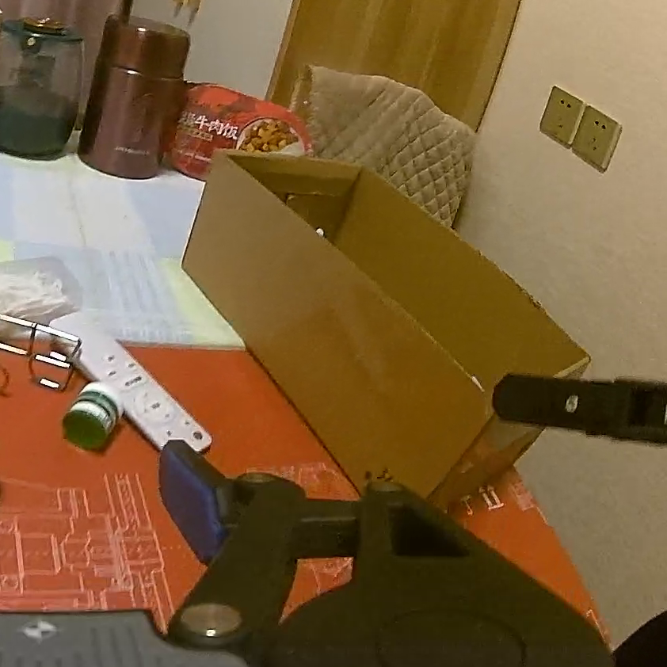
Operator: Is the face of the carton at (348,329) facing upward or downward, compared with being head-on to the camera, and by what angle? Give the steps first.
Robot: Normal (right, down, forward): x=-0.68, y=0.13, z=-0.73
Result: Down by 10 degrees.
